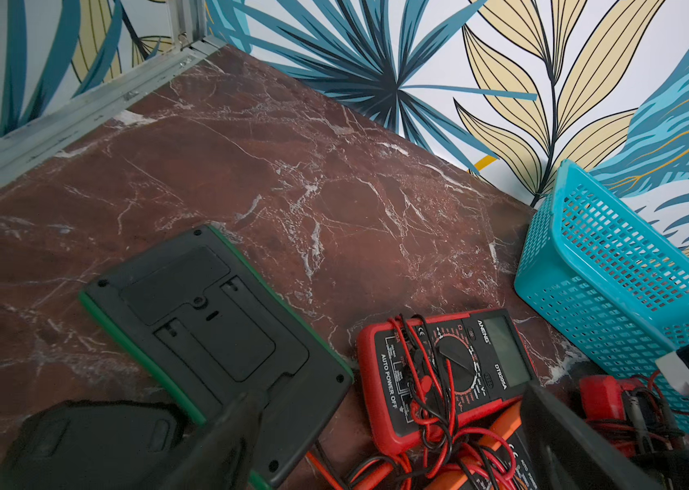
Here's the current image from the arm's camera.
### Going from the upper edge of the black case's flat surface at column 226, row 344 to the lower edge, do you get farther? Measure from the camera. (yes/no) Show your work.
Normal (right, down, forward): (0.22, -0.57, -0.79)
Result: No

